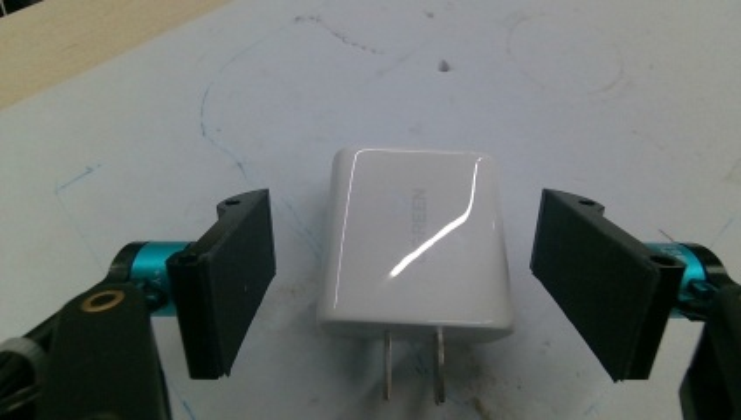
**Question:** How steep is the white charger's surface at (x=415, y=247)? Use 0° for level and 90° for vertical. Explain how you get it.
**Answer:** Normal (right, down, forward): (0.01, -0.43, -0.90)
Up: (0.03, -0.45, -0.89)
Result: 2°

